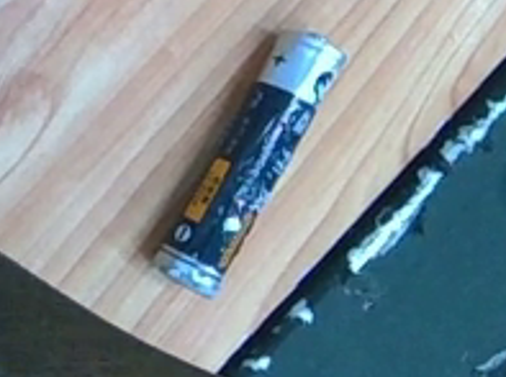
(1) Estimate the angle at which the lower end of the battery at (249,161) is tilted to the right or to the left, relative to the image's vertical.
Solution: 29° to the left.
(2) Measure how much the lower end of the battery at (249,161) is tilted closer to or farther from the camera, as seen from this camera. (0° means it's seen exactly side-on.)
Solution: 8° closer to the camera.
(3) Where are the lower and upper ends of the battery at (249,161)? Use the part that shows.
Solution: (181,284) and (318,34)
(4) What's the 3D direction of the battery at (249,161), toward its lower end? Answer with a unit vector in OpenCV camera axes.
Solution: (-0.46, 0.88, -0.11)
